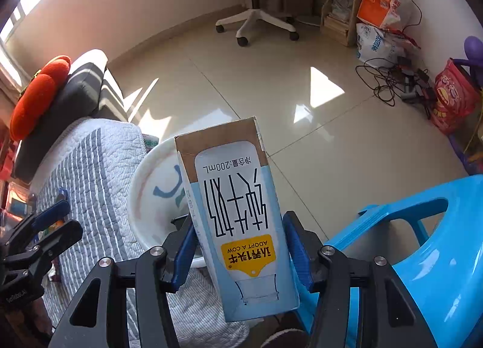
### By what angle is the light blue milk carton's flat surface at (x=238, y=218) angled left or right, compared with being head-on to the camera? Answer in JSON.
{"direction": "left", "degrees": 1}

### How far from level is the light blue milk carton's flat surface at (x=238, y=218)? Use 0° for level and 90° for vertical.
20°

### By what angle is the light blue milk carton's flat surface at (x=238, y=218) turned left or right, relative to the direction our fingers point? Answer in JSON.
{"direction": "none", "degrees": 0}

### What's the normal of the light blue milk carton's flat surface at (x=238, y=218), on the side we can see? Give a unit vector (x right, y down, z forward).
x=0.00, y=-0.08, z=-1.00

